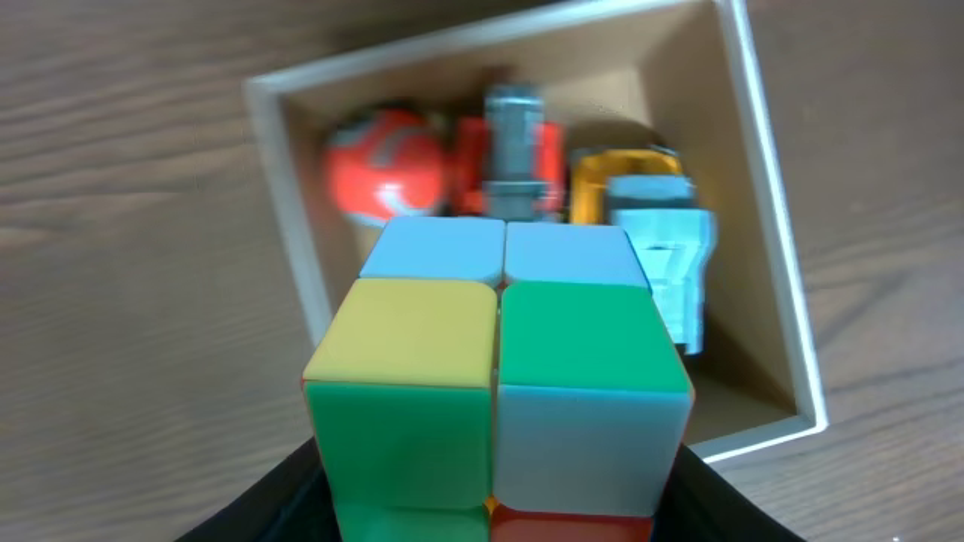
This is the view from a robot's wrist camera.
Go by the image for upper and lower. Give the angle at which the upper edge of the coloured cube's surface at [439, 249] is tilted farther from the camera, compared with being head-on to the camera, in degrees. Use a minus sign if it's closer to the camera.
60
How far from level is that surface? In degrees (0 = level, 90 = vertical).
62 deg
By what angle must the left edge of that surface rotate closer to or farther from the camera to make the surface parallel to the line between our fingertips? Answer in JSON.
{"turn": "none", "degrees": 0}
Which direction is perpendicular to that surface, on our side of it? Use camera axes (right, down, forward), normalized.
(0.01, -0.84, -0.54)
